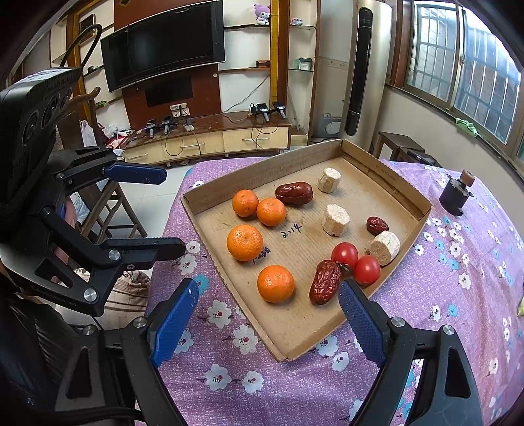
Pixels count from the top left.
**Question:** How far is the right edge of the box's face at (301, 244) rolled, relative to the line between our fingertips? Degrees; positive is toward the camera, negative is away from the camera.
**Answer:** -2

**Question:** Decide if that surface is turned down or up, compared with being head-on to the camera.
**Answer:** Up

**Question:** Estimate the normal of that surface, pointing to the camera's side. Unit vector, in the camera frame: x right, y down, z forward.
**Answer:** [0.03, -0.66, -0.75]

